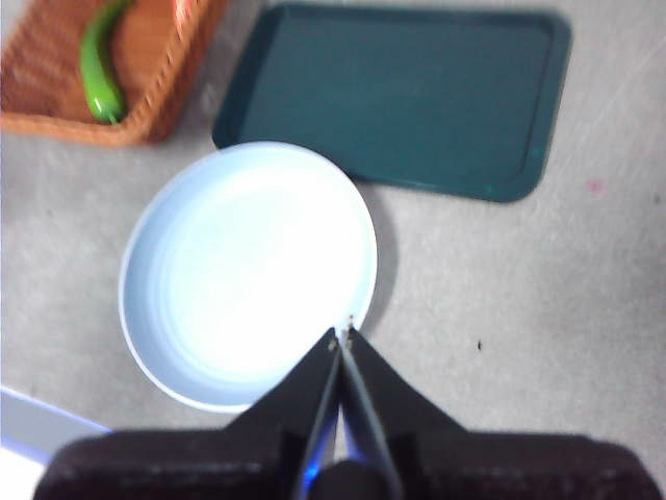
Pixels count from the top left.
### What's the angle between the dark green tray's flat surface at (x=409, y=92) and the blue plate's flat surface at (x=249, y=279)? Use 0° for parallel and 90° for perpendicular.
0 degrees

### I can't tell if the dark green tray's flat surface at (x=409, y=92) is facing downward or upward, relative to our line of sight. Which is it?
Up

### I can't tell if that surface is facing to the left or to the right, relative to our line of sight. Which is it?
Left

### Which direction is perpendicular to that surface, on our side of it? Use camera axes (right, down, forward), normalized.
(-0.27, -0.30, -0.91)

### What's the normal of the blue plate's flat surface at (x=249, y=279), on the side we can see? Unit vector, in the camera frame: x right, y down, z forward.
(-0.28, -0.29, -0.91)

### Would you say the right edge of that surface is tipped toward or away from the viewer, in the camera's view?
Toward

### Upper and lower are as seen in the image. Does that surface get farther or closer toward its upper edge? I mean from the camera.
Farther

